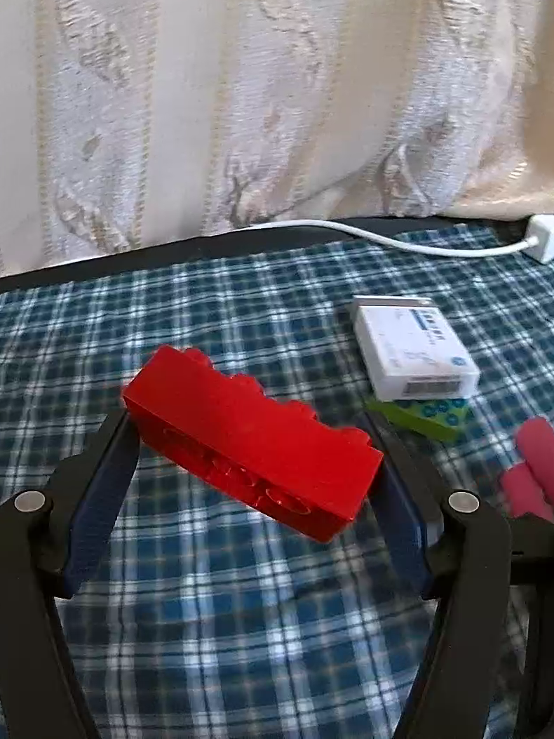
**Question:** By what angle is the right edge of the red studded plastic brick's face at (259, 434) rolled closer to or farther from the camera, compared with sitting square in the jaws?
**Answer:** 1 degree farther from the camera

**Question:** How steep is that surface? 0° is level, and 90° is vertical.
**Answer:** 12 degrees

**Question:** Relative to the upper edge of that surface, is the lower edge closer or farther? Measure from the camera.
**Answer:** closer

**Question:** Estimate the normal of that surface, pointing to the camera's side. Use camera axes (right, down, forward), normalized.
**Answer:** x=0.08, y=-0.55, z=-0.83

